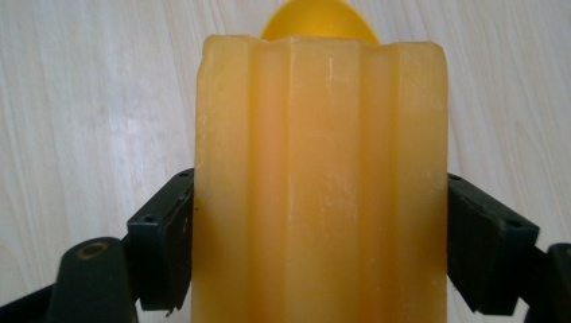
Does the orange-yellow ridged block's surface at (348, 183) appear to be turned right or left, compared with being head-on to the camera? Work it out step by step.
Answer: Normal (right, down, forward): x=0.08, y=-0.03, z=-1.00
Result: right
